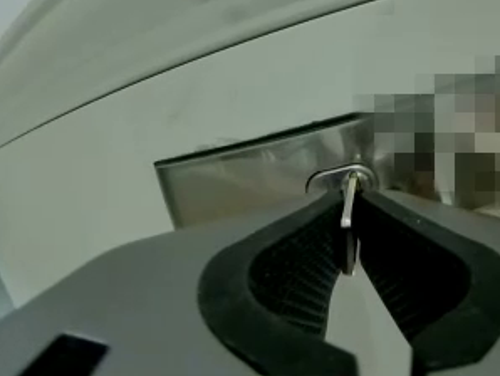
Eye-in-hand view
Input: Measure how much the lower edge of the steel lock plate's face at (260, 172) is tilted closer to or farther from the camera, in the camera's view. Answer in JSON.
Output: {"direction": "farther", "degrees": 22}
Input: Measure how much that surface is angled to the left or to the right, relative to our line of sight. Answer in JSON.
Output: {"direction": "left", "degrees": 27}
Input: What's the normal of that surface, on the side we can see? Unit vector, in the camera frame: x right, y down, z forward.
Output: [-0.46, 0.39, -0.80]
